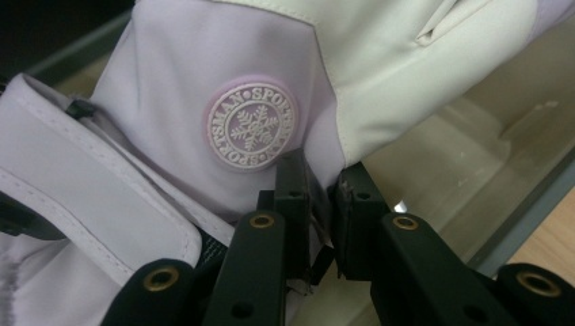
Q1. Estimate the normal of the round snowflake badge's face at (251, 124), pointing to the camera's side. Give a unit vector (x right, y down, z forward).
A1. (0.29, 0.27, -0.92)

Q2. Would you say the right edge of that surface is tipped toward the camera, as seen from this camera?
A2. no

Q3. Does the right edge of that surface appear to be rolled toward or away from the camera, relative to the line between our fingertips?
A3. away from the camera

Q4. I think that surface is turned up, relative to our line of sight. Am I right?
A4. no

